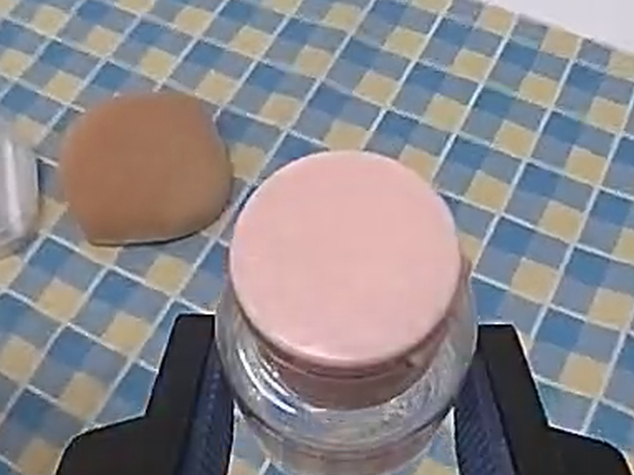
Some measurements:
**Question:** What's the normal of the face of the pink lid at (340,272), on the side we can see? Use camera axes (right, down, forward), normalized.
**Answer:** [-0.06, -0.27, -0.96]

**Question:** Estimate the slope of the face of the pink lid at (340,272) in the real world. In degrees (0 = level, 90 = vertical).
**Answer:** 15 degrees

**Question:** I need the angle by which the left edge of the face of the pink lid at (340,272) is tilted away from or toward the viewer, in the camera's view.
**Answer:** 2 degrees away

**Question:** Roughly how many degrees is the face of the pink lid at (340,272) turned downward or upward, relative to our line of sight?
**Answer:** 14 degrees up

